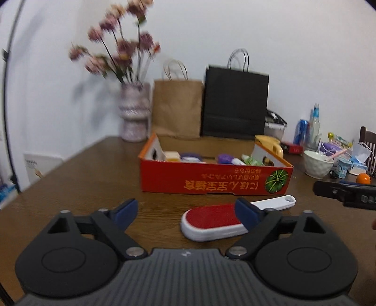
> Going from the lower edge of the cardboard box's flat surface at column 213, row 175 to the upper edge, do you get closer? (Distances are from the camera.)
Yes.
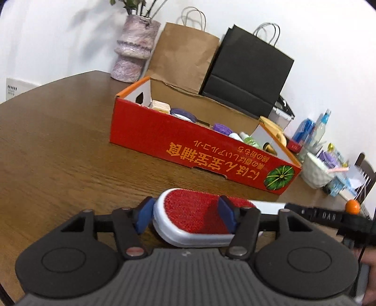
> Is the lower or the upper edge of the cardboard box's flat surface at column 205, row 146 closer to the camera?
Upper.
